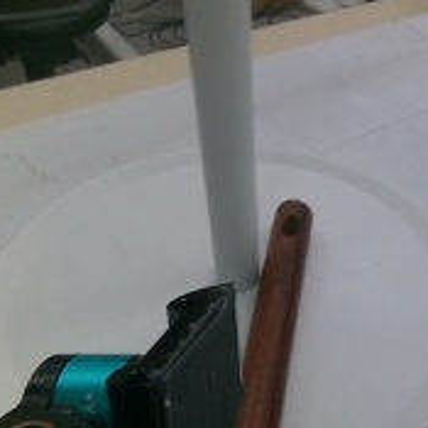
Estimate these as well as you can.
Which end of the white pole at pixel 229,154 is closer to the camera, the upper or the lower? the upper end
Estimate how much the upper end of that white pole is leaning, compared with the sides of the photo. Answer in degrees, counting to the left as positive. 4
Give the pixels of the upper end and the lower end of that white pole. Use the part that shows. 218,0 and 239,290
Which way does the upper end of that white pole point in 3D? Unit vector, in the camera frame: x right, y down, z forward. [-0.07, -0.79, -0.61]
